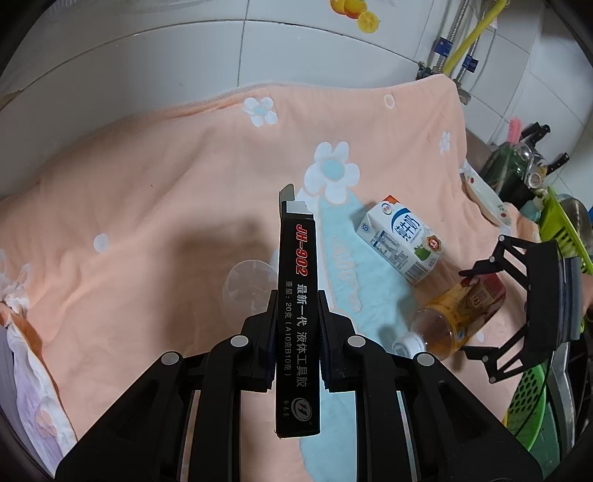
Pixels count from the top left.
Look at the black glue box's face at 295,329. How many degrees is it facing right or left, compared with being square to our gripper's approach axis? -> Right by 6°
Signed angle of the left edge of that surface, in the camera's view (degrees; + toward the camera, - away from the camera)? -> 5
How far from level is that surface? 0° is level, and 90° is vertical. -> 9°
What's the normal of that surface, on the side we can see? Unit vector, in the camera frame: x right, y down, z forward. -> x=0.09, y=-0.48, z=-0.87
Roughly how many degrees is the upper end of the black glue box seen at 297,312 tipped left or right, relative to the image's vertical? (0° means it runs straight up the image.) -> 0°
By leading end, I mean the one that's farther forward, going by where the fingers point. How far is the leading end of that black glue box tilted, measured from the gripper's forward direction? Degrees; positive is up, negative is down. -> 45
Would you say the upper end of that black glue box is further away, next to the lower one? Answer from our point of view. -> Yep
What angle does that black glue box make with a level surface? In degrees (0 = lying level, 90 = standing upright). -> 7°
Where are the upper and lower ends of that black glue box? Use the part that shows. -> 298,184 and 297,438
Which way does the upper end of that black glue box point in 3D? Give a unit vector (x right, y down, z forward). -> x=0.01, y=-0.88, z=0.48
